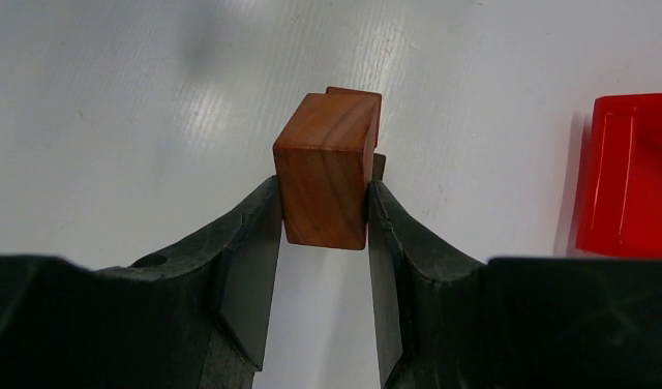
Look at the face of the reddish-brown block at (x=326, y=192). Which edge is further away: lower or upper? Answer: The lower edge.
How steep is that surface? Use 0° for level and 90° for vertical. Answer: 42°.
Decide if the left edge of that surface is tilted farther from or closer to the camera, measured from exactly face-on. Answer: Farther from the camera.
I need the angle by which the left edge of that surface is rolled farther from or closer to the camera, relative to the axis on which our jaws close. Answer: 8° farther from the camera.
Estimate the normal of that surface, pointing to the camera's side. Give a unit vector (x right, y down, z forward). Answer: (-0.17, 0.59, -0.79)
